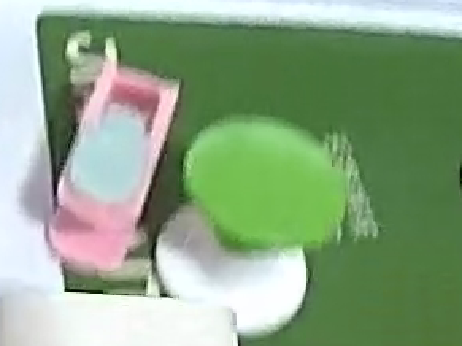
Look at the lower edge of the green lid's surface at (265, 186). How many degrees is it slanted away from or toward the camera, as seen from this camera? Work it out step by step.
Normal (right, down, forward): (0.28, -0.61, -0.74)
Result: Toward by 39 degrees.
